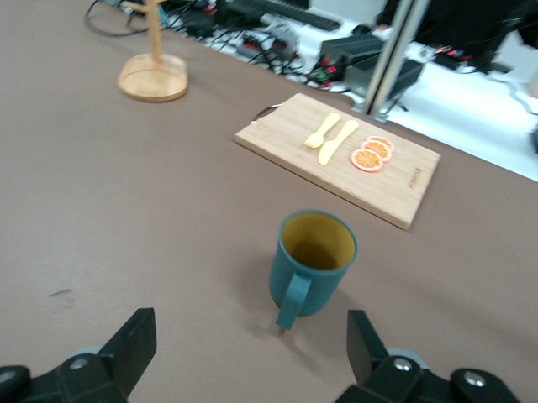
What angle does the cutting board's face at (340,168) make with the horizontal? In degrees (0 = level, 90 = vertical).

1°

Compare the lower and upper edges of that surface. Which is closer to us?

lower

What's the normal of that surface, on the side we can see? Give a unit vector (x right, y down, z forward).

x=0.14, y=-0.70, z=-0.70

